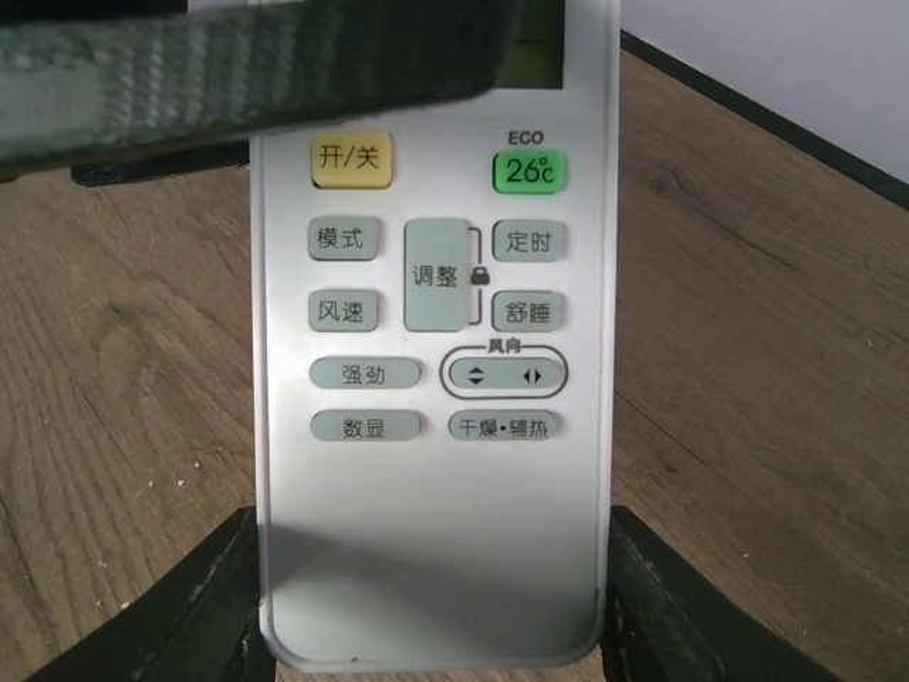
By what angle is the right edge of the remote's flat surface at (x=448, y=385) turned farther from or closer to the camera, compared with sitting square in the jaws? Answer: farther by 4°
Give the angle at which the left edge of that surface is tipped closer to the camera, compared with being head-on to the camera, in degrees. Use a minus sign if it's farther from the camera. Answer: 3
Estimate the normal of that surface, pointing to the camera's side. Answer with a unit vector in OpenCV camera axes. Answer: x=0.05, y=0.07, z=-1.00
